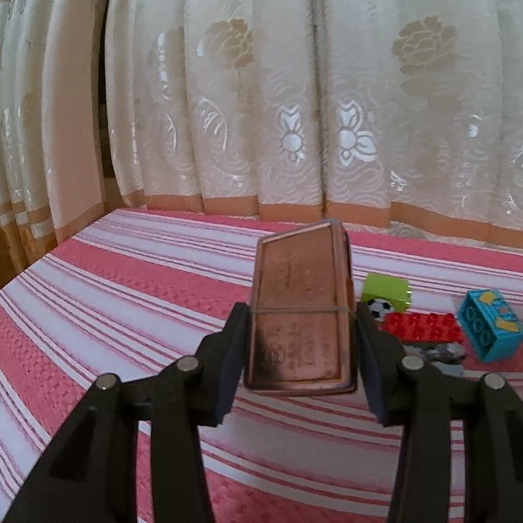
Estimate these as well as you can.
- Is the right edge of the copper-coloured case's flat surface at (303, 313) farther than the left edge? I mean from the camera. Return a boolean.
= false
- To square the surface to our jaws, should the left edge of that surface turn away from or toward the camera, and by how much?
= turn it 18 deg toward the camera
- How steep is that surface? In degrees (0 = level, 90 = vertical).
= 33 deg
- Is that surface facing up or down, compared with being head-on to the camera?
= up
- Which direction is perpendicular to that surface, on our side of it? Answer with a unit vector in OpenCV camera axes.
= x=-0.41, y=-0.49, z=-0.77
